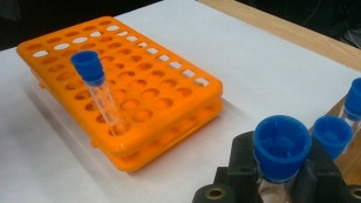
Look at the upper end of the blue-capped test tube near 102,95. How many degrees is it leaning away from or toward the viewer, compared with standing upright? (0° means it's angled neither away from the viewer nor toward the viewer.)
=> 6 degrees toward the viewer
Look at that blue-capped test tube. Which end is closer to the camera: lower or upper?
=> The upper end
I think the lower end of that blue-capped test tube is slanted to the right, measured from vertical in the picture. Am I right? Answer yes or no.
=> Yes
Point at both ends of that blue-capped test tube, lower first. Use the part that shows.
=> 122,134 and 80,51
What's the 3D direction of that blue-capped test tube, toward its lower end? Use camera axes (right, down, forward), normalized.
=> (0.11, 0.71, 0.69)
